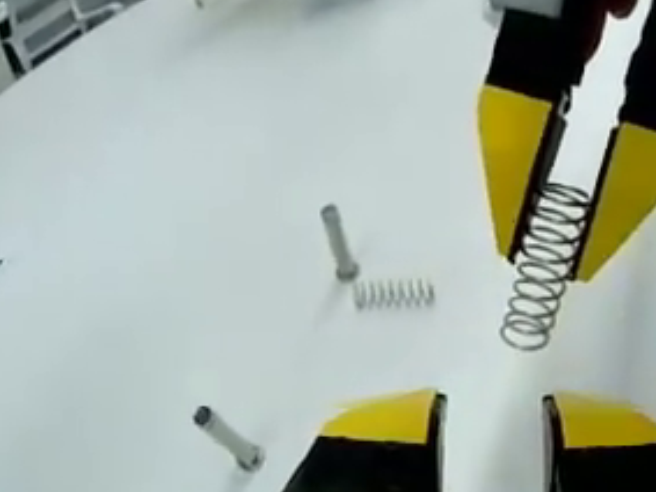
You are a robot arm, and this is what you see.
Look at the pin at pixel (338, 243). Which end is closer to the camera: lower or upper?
The upper end
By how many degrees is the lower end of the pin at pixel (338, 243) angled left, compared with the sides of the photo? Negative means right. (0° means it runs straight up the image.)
-17
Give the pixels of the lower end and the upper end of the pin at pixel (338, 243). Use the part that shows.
(350, 281) and (327, 204)
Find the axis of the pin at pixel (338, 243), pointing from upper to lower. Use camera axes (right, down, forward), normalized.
x=0.22, y=0.69, z=0.69
